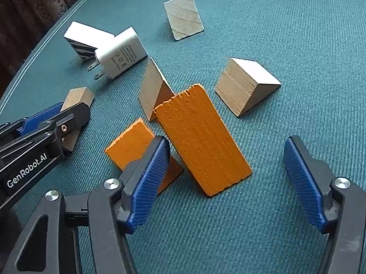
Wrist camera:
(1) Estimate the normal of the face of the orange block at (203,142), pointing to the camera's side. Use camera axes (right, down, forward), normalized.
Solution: (0.06, 0.18, -0.98)
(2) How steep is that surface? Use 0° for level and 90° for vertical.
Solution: 43°.
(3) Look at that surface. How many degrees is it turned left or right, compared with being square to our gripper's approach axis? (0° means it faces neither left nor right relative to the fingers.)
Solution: Right by 16°.
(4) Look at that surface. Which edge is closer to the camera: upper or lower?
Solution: Upper.
